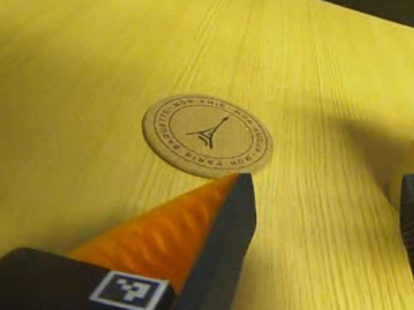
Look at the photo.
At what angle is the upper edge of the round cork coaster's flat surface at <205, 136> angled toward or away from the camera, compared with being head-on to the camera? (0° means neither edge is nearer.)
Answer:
46° away
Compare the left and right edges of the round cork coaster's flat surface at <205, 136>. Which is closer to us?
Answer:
Left
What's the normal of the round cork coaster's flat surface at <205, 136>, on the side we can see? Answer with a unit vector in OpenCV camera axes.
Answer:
(0.21, -0.67, -0.71)
